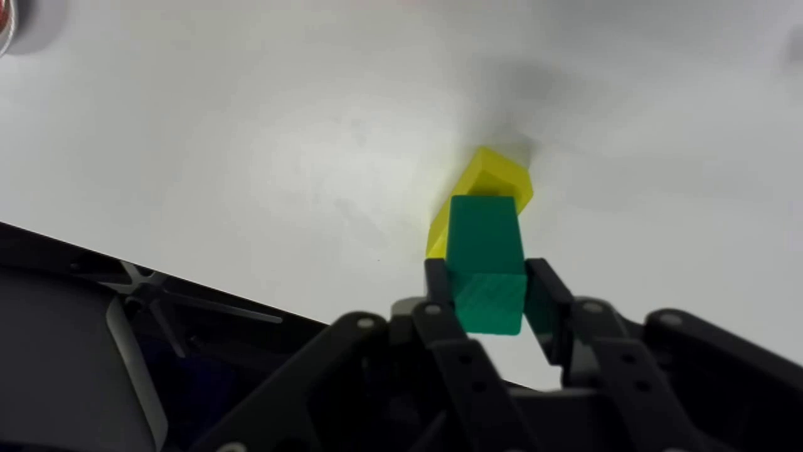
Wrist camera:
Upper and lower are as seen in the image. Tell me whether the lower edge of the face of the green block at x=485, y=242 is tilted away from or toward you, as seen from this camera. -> toward
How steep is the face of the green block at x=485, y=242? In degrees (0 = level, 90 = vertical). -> 89°
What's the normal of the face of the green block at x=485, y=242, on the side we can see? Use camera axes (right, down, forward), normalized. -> x=-0.05, y=-0.84, z=-0.53
